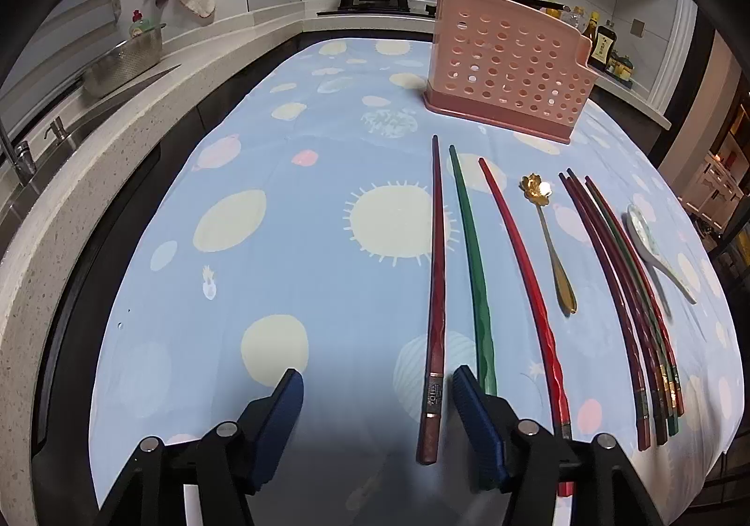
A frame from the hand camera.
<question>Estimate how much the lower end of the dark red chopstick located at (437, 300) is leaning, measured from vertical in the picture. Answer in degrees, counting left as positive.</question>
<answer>2</answer>
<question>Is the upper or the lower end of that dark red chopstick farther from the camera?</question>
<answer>upper</answer>
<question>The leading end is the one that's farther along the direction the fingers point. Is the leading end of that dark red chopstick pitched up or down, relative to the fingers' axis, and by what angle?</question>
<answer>up by 46 deg</answer>
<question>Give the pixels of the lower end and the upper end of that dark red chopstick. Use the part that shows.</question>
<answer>(425, 464) and (434, 135)</answer>
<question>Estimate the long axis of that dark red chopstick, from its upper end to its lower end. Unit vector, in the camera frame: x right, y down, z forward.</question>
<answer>[-0.13, 0.81, -0.58]</answer>
